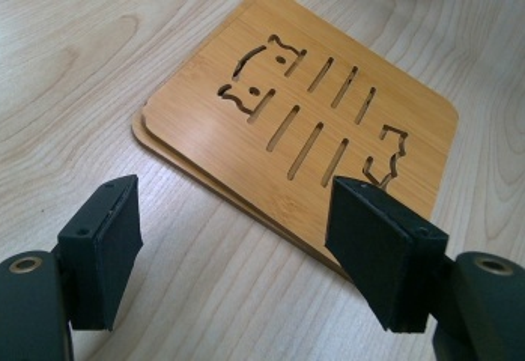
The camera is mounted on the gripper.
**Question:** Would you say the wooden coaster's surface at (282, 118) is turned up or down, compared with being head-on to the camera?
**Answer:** up

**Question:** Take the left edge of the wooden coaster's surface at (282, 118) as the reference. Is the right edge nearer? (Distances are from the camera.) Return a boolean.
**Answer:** false

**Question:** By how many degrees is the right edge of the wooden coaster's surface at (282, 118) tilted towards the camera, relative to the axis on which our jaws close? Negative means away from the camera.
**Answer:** -13

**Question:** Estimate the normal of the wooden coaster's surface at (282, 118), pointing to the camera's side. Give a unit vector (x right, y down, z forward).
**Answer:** (0.36, -0.43, -0.83)

